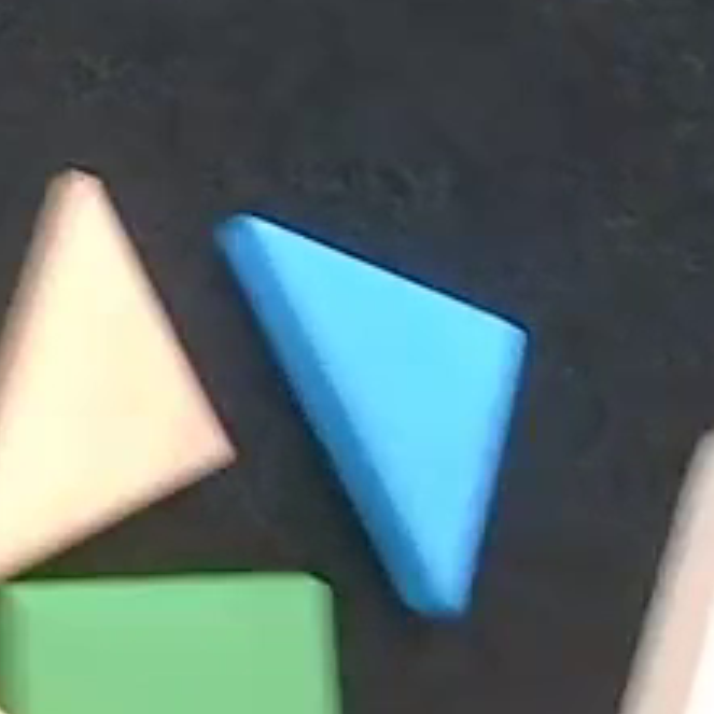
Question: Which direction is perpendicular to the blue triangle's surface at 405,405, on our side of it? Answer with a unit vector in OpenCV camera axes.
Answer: (0.49, -0.16, -0.86)

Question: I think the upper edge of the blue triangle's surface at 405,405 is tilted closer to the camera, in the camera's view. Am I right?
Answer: No

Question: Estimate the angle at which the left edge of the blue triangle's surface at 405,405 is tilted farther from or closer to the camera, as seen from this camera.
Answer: Closer by 31°

